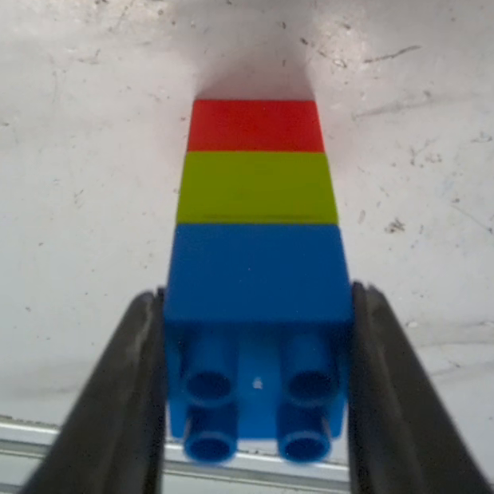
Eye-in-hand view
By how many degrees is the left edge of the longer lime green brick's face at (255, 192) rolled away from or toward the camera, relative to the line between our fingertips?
0 degrees
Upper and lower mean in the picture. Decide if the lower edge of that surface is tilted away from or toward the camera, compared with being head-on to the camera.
toward the camera
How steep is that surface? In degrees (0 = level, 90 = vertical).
89 degrees
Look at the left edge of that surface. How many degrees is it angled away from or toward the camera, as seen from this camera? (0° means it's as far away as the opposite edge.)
0 degrees
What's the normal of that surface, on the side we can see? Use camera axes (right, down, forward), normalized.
[0.00, -0.69, -0.72]
